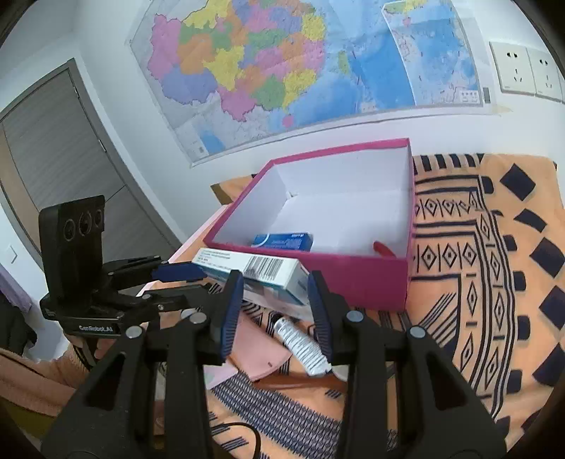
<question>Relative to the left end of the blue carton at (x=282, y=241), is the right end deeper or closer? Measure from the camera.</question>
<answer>closer</answer>
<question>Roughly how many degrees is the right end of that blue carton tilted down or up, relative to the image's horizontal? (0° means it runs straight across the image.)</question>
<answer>1° down</answer>
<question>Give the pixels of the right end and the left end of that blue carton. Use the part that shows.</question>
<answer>(x=313, y=242) and (x=251, y=240)</answer>
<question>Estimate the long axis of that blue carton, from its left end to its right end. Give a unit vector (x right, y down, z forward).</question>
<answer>x=0.83, y=-0.01, z=-0.56</answer>
